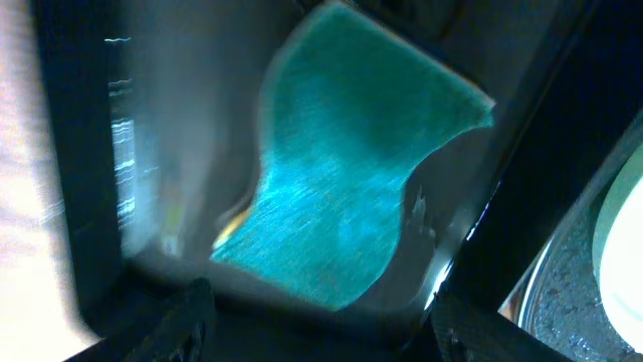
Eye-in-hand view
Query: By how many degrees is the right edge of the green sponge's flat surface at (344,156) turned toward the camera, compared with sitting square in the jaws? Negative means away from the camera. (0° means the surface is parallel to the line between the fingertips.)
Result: 5
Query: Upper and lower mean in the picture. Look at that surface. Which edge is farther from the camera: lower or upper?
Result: The lower edge.
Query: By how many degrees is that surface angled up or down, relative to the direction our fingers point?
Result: 0 deg.
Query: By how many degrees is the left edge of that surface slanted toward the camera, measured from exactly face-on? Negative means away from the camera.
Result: -2
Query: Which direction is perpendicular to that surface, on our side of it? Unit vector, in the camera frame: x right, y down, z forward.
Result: (-0.10, 0.44, -0.89)
